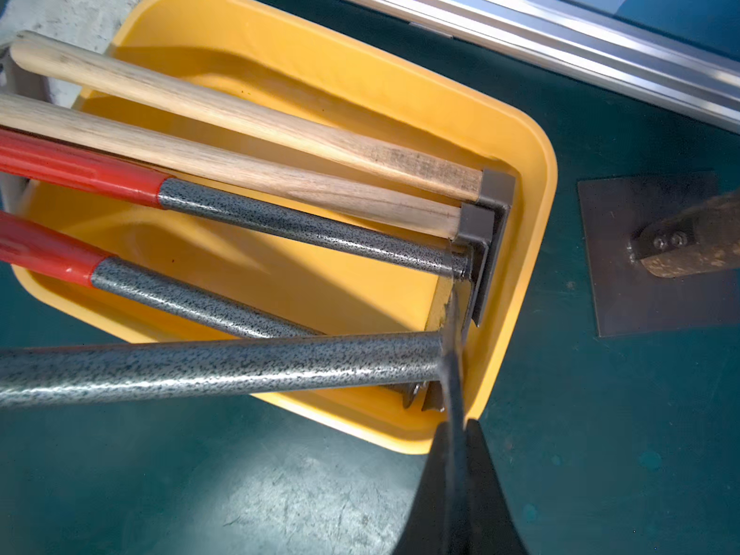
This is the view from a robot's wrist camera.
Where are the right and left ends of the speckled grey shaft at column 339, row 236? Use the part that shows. column 470, row 270 and column 159, row 190
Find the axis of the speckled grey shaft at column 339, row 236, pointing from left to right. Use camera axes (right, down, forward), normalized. x=0.98, y=0.22, z=0.00
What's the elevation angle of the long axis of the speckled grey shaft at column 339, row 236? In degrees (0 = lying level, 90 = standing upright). 13 degrees
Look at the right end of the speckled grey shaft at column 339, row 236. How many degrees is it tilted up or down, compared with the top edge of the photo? Down by 14 degrees
